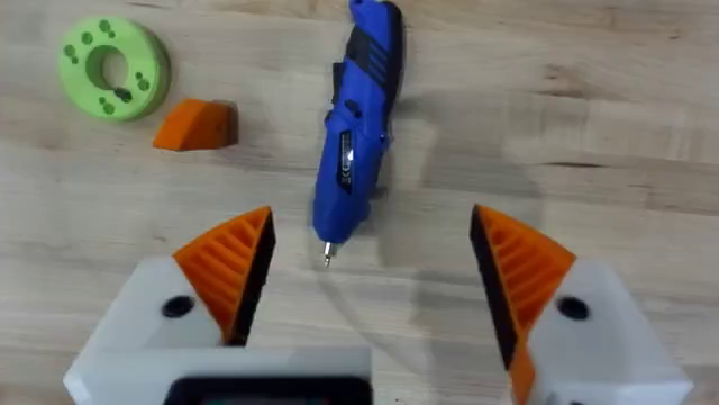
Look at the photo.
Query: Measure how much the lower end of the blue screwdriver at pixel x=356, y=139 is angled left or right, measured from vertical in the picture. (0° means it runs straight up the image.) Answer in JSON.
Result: {"direction": "left", "degrees": 13}
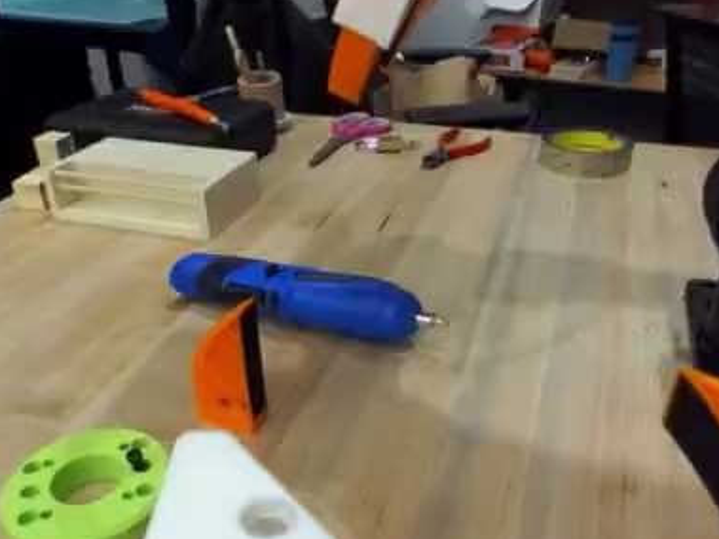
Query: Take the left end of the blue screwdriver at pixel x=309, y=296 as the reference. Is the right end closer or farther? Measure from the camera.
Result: Closer
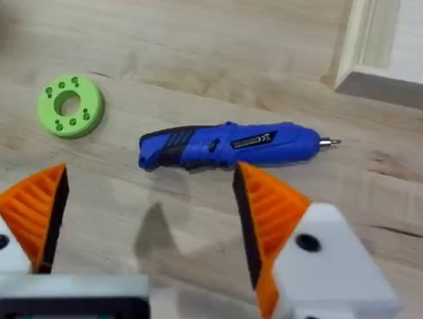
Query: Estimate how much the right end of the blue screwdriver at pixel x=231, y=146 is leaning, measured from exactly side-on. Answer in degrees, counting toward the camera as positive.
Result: -4
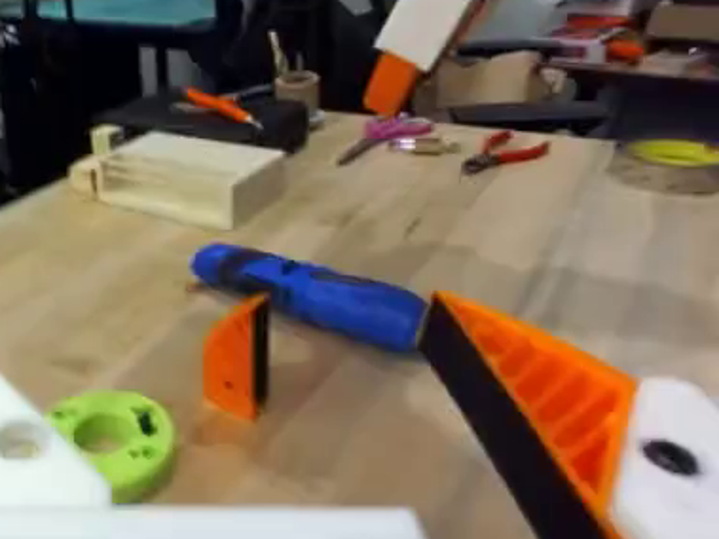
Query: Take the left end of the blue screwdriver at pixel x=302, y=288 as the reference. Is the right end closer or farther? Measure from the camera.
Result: Closer
